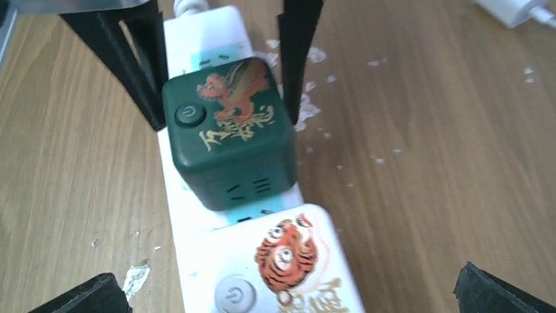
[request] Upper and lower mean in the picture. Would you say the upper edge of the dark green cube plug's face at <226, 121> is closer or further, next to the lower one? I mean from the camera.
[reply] further
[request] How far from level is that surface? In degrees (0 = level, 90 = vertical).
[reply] 1 degree
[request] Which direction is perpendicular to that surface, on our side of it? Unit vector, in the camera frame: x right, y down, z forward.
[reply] x=-0.09, y=-0.48, z=-0.87
